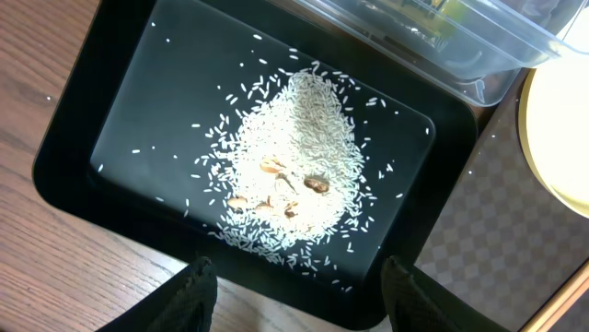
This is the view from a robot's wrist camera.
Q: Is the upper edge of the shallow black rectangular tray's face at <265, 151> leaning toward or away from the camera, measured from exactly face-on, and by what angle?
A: 3 degrees toward the camera
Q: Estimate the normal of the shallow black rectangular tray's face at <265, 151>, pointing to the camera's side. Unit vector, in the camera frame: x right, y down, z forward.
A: (0.05, 0.09, -0.99)
